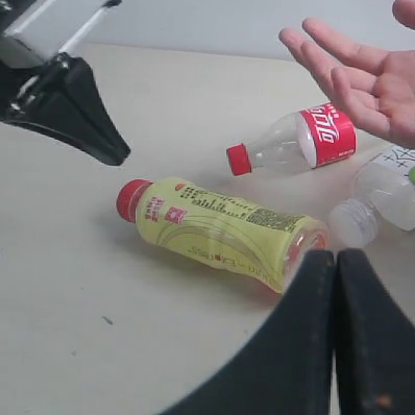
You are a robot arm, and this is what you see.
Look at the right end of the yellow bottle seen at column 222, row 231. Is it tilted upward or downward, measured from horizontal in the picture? Downward
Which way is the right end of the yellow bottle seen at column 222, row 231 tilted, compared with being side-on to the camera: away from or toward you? Toward me
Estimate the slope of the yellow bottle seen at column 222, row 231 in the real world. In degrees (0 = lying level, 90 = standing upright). 2 deg
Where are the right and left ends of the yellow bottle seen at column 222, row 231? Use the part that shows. column 321, row 265 and column 118, row 196
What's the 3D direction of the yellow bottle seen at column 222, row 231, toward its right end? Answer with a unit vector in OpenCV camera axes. [0.73, 0.25, -0.63]
